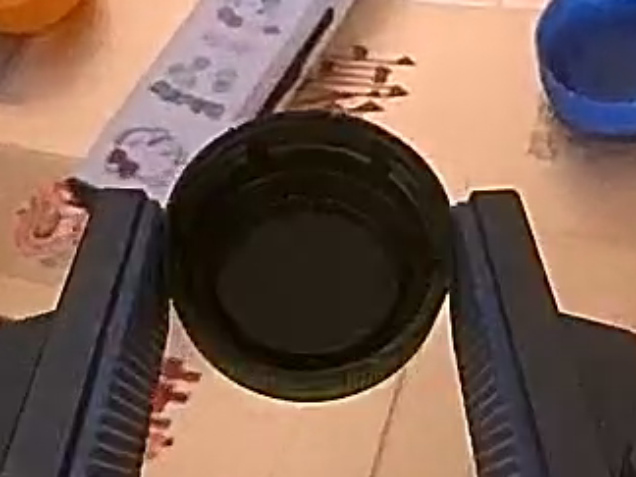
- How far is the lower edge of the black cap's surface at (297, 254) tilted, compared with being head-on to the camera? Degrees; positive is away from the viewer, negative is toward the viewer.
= 5
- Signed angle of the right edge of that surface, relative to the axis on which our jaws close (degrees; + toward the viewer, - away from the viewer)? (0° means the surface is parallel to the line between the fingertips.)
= 2
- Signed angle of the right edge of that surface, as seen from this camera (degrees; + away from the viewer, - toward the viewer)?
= -3
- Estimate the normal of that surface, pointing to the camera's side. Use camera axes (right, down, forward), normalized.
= x=-0.03, y=0.07, z=-1.00
